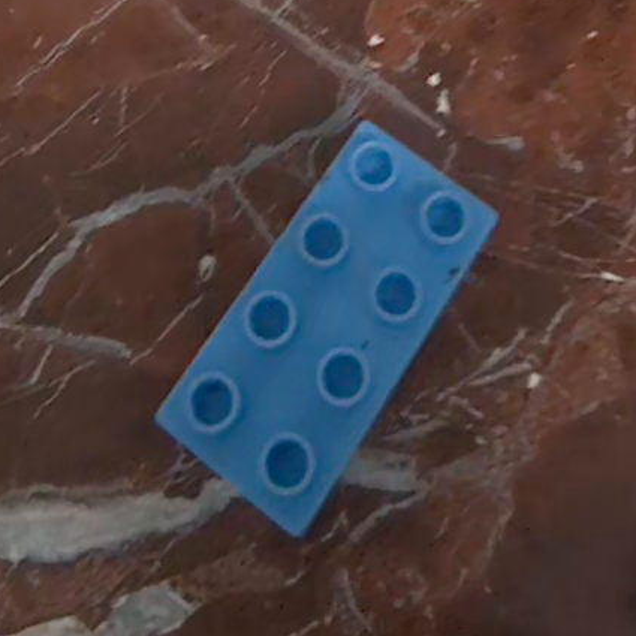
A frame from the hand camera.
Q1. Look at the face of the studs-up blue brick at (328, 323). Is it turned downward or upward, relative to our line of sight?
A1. up

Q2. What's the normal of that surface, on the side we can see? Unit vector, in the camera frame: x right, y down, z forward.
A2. x=-0.03, y=-0.17, z=-0.98

